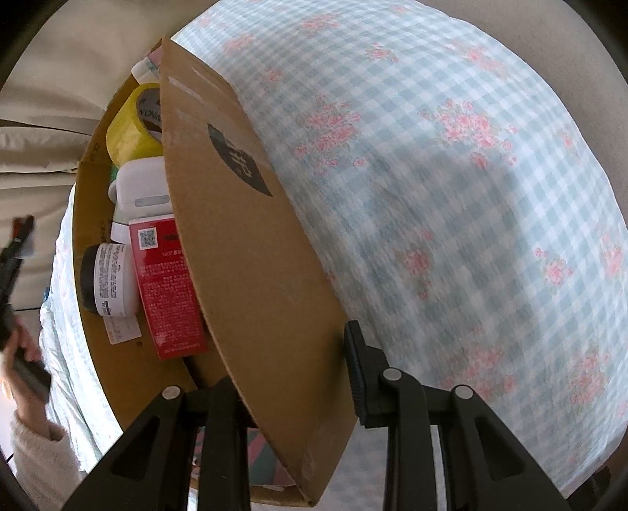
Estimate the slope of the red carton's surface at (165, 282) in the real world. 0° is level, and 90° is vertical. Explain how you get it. Normal (right, down, forward): (0.46, 0.27, -0.85)
Up: (-0.38, -0.06, -0.92)
Result: 54°
